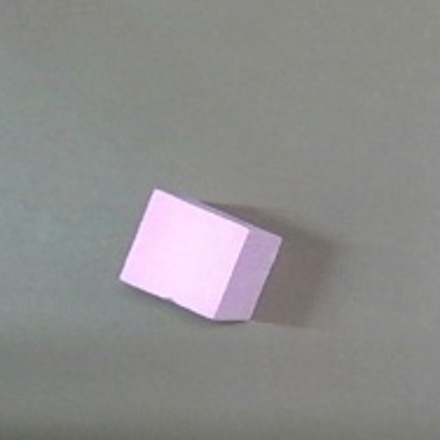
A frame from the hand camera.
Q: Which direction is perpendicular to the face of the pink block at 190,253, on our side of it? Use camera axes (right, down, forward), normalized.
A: (-0.41, -0.09, -0.91)
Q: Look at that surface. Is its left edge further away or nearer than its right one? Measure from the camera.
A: Further away
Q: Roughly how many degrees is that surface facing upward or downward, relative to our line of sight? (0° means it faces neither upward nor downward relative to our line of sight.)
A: 3° up
